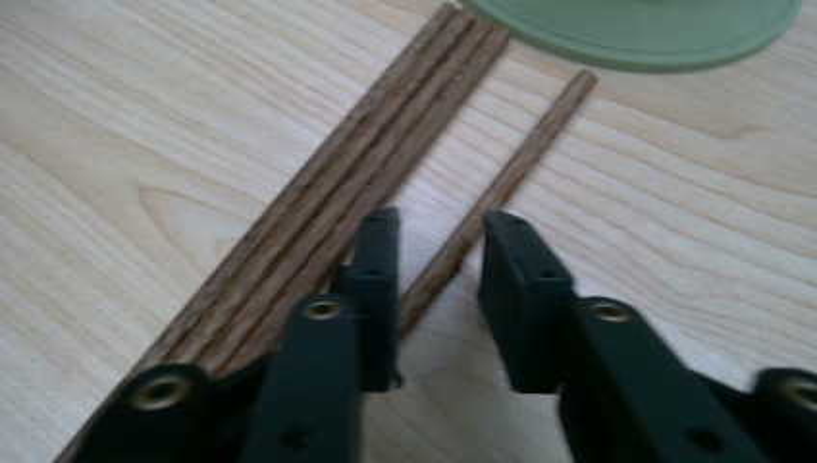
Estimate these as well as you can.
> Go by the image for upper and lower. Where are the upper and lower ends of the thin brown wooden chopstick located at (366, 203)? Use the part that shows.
(504, 30) and (228, 378)
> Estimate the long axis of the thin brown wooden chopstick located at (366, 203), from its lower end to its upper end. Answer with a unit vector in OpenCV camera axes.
[0.54, -0.75, 0.39]
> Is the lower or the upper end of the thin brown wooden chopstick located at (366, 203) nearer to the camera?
The lower end.
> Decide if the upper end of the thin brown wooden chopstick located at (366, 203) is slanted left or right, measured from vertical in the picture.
Right.
